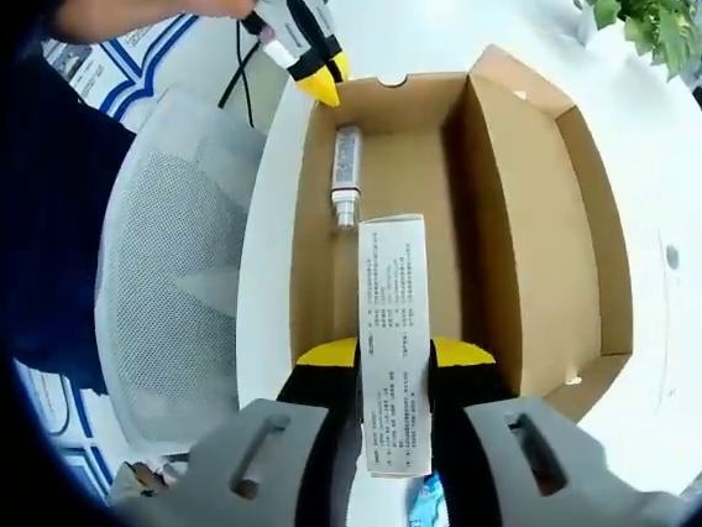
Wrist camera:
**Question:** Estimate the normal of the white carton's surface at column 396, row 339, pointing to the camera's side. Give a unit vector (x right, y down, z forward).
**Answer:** (-0.26, -0.20, -0.94)

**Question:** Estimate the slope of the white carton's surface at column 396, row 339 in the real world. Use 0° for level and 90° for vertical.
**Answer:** 1 deg

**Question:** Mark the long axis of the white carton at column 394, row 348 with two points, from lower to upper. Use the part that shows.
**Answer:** column 397, row 477 and column 391, row 216

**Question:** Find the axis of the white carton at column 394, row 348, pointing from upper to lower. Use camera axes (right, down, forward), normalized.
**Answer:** (-0.02, 0.98, -0.20)

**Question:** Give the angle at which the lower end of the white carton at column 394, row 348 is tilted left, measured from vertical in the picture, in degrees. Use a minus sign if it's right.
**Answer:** -1

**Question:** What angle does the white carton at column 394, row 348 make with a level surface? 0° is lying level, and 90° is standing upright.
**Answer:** 1 deg

